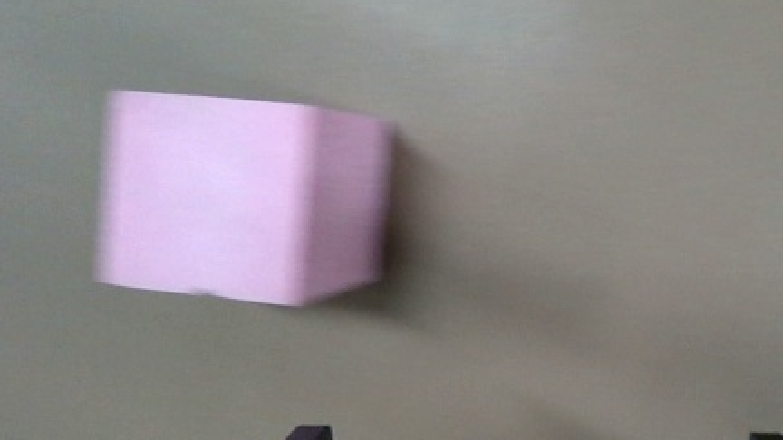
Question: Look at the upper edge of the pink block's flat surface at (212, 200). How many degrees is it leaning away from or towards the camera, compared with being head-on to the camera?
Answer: towards the camera by 2°

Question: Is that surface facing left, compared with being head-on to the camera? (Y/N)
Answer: Y

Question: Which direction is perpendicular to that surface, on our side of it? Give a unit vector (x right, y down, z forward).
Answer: (-0.36, 0.06, -0.93)

